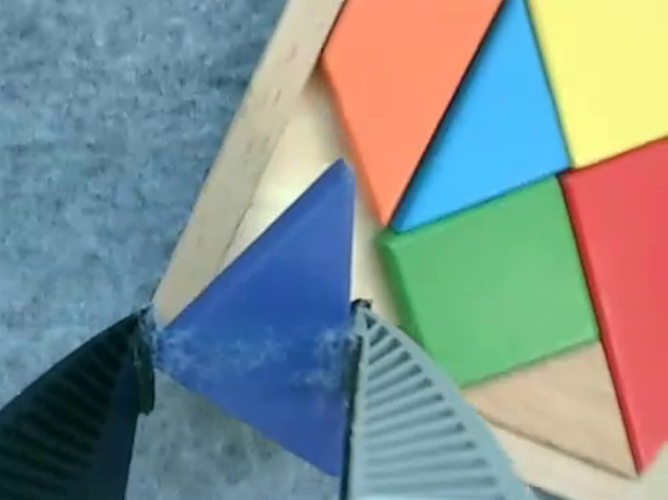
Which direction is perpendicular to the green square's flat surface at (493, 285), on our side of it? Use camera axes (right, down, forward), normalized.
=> [0.18, 0.23, -0.96]
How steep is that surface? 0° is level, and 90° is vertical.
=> 1°
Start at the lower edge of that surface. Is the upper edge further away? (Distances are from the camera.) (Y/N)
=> N
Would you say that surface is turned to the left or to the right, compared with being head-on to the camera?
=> to the right
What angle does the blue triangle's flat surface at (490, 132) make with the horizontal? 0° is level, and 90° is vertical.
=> 2°
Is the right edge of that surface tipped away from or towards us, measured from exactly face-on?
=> away from us
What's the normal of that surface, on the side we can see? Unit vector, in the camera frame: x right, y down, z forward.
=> [0.15, 0.21, -0.96]
